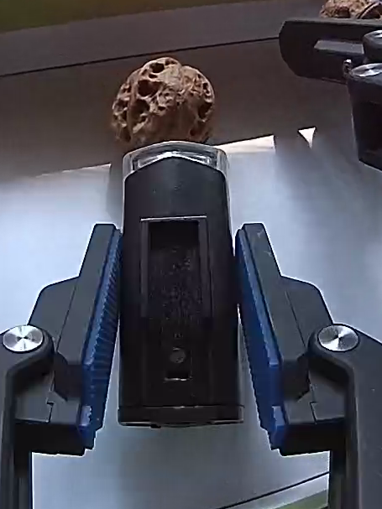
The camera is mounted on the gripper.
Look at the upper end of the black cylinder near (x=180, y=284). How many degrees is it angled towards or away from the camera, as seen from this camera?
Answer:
16 degrees away from the camera
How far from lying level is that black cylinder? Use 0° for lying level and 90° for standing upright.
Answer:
3 degrees
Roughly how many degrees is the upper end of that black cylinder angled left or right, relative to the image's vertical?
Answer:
1 degree left
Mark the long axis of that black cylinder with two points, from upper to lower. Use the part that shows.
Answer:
(x=177, y=142) and (x=182, y=425)
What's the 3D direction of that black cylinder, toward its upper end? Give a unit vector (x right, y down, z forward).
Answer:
(-0.03, -0.95, 0.31)
